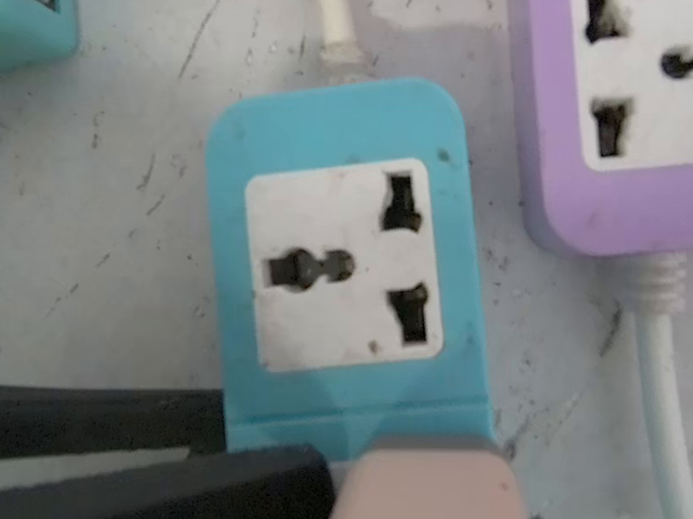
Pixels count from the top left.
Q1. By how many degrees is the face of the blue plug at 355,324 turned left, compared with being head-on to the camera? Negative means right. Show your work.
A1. Normal (right, down, forward): (-0.20, 0.02, -0.98)
Result: 11

